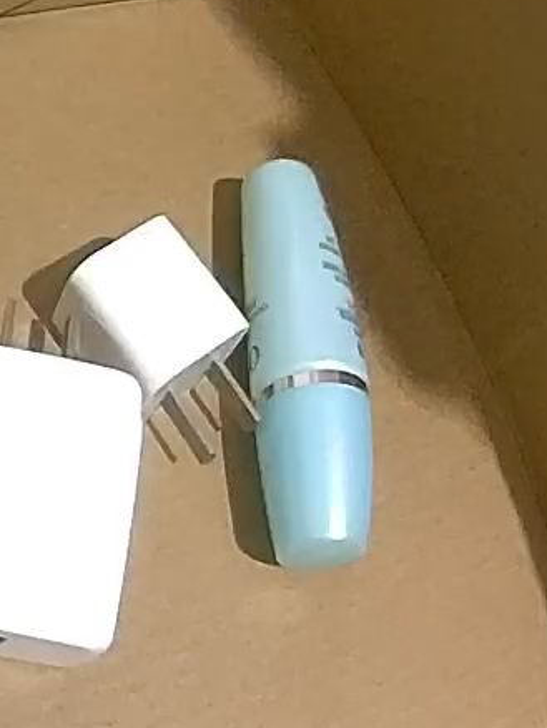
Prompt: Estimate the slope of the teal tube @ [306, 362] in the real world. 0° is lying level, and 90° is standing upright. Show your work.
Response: Ends: upper [272, 159]; lower [322, 567]
Axis, lower to upper (right, down, forward): x=-0.12, y=-0.93, z=0.35
Up: x=0.44, y=-0.43, z=-0.78
Result: 4 degrees

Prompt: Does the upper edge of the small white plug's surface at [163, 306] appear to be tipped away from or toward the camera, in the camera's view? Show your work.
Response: Normal (right, down, forward): x=0.40, y=-0.40, z=-0.83
Result: away

